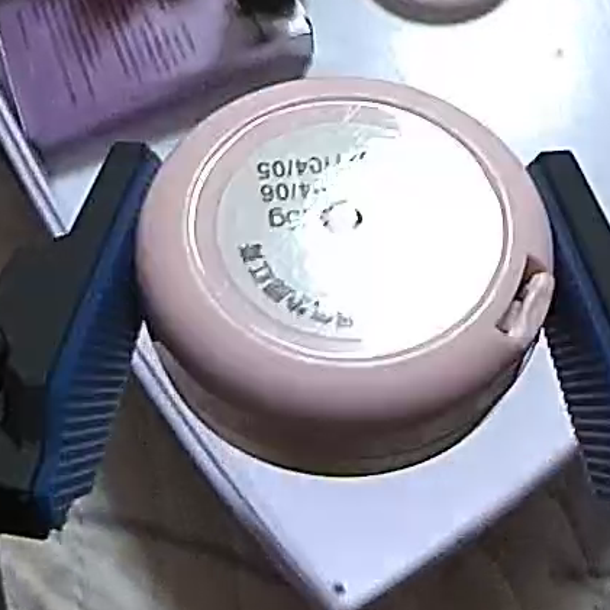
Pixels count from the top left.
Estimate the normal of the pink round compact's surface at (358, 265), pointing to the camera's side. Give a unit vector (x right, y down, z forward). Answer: (0.05, -0.41, -0.91)
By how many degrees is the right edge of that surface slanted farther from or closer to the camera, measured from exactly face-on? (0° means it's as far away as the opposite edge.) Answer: Farther from the camera by 6 degrees
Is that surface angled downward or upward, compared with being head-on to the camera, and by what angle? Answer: Upward by 27 degrees
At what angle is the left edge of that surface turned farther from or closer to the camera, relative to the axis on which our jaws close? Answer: Closer to the camera by 3 degrees
